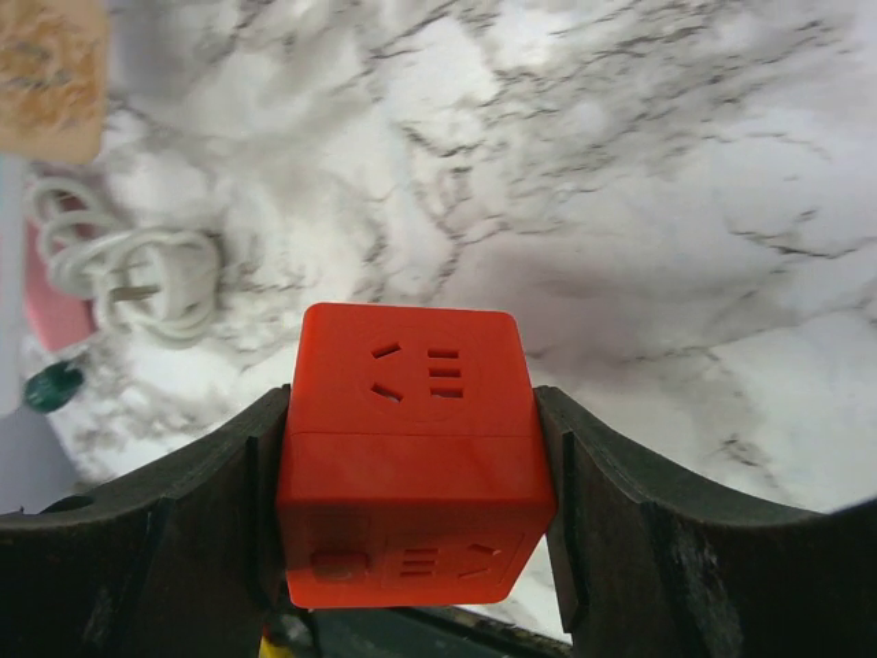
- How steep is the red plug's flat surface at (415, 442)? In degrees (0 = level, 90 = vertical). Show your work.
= Normal (right, down, forward): x=0.12, y=-0.72, z=-0.68
Up: x=-0.52, y=0.40, z=-0.75
Result: 81 degrees
